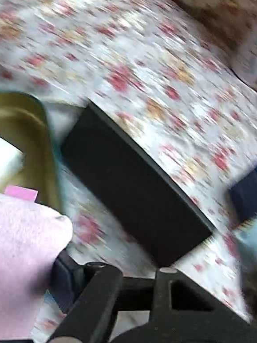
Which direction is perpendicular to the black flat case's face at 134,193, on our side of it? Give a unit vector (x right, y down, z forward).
(-0.40, 0.32, -0.86)

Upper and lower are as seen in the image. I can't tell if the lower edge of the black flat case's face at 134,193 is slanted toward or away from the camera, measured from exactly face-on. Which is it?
away

